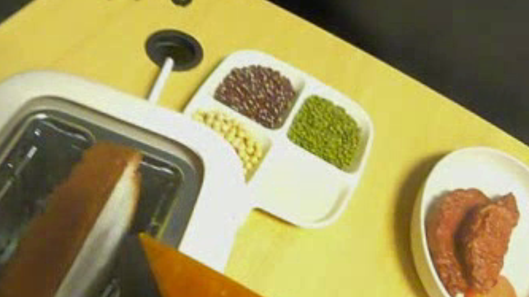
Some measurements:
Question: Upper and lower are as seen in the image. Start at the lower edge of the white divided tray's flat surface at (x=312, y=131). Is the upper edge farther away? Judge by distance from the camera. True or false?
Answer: true

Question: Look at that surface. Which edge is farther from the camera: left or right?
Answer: the right edge

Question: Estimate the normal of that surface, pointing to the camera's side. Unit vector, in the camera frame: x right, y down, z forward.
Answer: [0.34, -0.51, -0.79]

